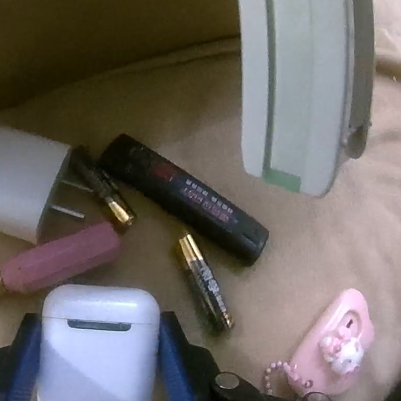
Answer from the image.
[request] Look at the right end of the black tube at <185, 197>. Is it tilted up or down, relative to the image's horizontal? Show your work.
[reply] Ends: right <262, 253>; left <106, 146>
Result: Down.
